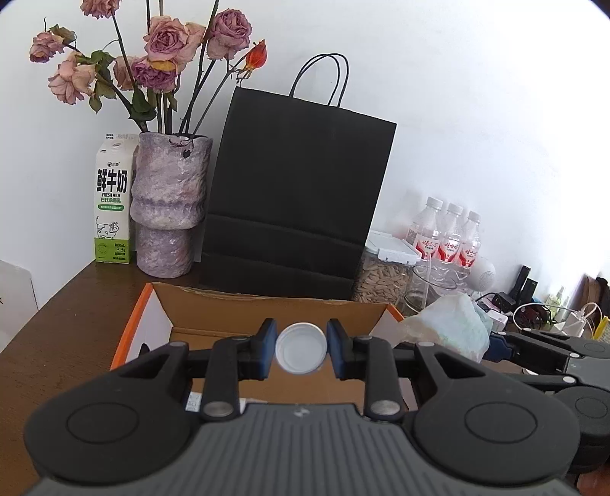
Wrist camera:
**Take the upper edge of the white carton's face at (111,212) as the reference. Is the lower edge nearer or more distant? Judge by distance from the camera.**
More distant.

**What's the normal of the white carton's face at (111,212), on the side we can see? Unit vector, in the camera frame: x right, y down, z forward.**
[0.35, 0.37, -0.86]

